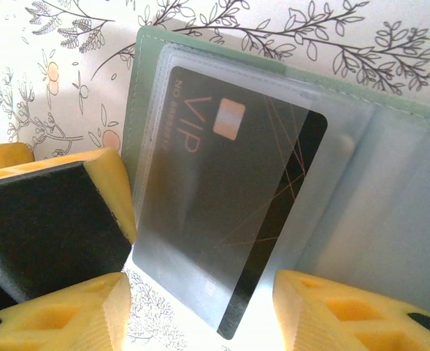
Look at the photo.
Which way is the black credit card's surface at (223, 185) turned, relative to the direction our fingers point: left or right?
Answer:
Left
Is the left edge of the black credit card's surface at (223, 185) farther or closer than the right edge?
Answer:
Farther
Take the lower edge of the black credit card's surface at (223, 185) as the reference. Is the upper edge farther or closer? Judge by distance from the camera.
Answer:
Closer
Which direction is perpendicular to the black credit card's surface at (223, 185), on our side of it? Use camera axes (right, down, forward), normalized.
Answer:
[-0.53, 0.14, -0.84]
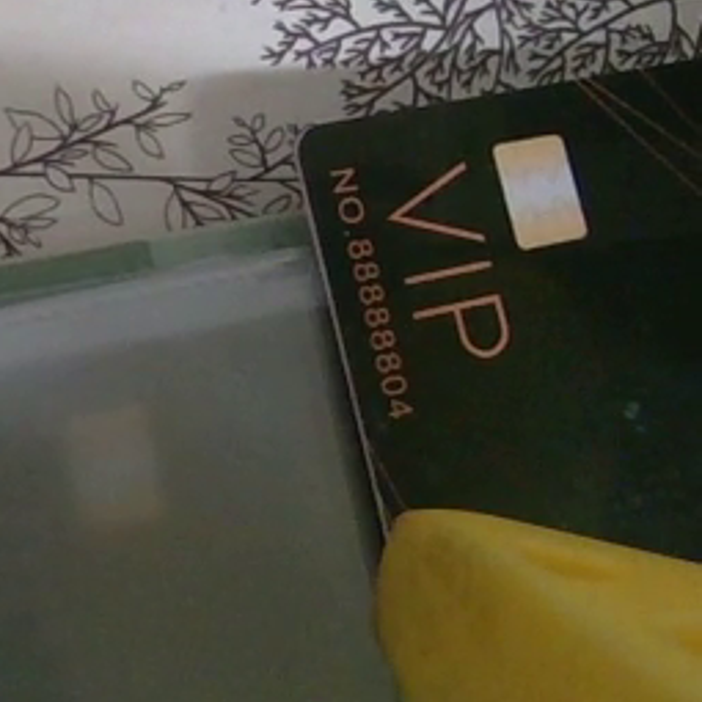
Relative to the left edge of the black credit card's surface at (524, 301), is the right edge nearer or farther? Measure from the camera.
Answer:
Farther
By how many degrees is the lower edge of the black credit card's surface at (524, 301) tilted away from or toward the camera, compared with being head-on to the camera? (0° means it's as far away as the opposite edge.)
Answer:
Toward the camera by 4°
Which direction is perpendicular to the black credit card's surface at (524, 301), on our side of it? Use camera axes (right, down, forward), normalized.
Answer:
[0.49, -0.01, -0.87]
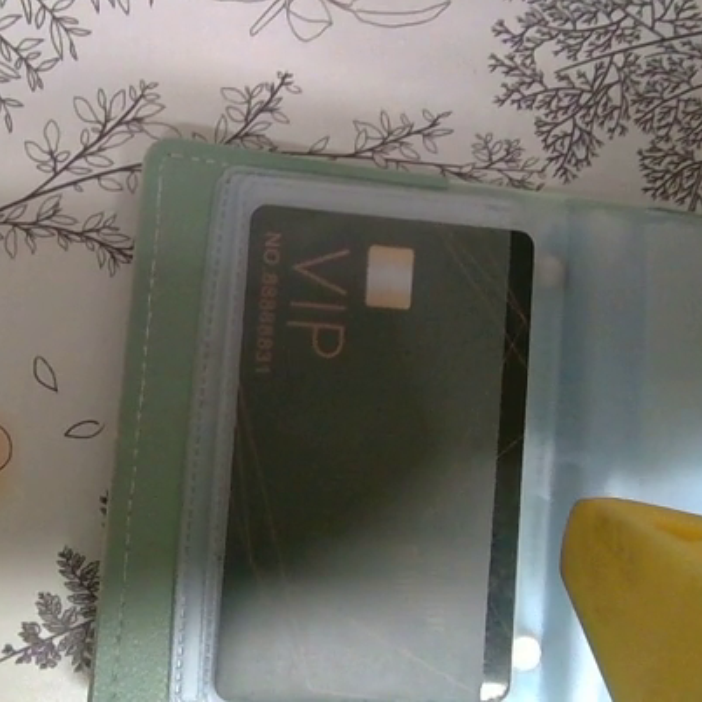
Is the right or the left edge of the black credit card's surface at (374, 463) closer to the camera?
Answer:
The left edge
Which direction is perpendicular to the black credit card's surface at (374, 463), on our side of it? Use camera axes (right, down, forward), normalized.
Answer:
[0.33, 0.07, -0.94]
